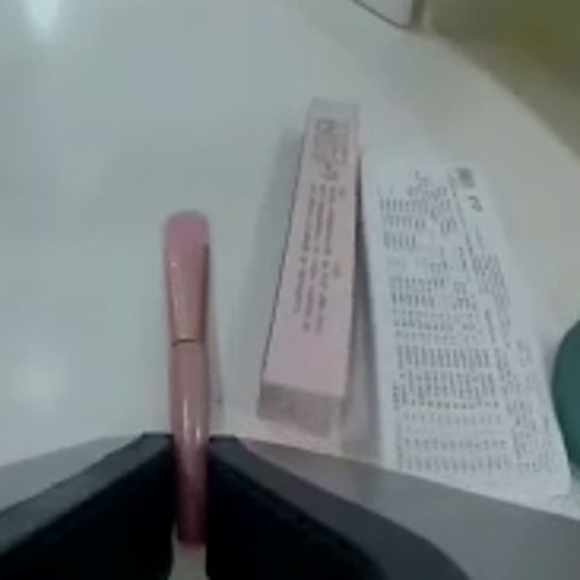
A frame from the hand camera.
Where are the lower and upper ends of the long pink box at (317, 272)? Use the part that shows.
(297, 445) and (329, 103)
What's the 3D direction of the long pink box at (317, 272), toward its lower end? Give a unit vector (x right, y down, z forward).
(-0.12, 0.82, -0.56)
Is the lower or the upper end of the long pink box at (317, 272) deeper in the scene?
Upper.
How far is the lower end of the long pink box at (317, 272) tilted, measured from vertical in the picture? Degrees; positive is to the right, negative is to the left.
-5
